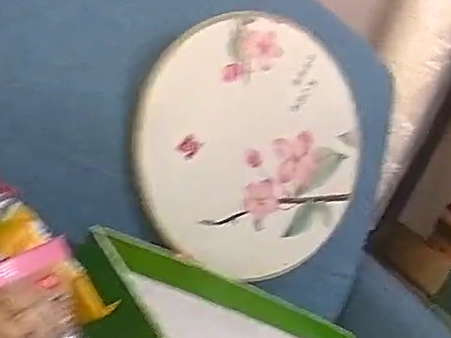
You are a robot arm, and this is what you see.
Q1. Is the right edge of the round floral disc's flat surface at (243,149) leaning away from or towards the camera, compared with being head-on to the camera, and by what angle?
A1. Away from the camera by 33 degrees

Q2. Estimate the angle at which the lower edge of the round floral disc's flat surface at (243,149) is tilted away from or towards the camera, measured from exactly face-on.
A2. Away from the camera by 12 degrees

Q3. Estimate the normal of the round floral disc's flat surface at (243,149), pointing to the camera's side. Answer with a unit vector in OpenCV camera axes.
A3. x=0.51, y=0.20, z=-0.84

